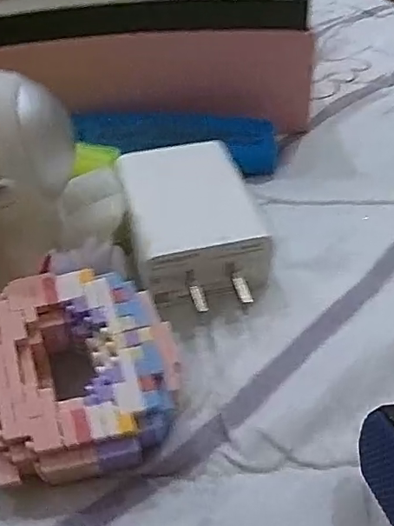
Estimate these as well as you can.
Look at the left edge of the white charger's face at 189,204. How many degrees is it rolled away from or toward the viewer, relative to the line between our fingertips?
3 deg away from the viewer
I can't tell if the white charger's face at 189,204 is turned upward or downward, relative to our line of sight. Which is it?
Upward
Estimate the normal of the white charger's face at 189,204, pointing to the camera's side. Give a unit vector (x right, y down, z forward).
(0.04, -0.68, -0.73)
